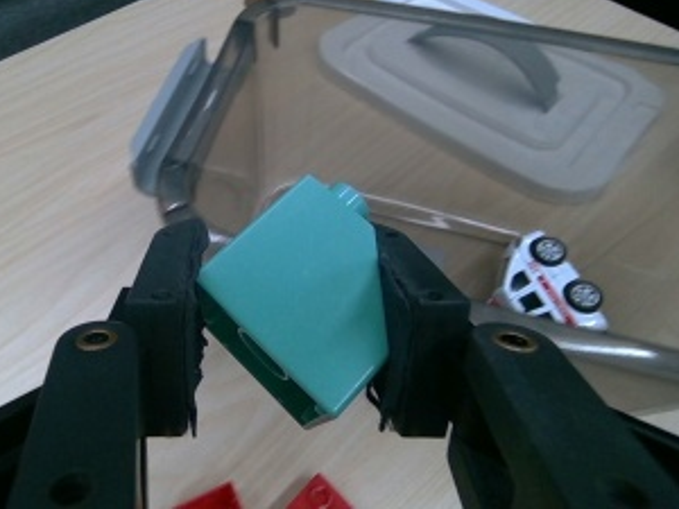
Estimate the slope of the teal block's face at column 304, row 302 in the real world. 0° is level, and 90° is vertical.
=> 6 degrees
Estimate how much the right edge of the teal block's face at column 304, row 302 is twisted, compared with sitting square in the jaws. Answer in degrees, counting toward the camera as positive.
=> -1
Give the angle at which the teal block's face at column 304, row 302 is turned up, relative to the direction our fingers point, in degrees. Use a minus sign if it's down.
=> 45
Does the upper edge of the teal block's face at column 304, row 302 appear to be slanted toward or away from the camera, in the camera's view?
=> away from the camera
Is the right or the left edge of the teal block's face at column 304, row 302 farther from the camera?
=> the right edge
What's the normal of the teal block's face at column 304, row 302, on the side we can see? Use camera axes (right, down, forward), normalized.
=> x=0.20, y=-0.43, z=-0.88
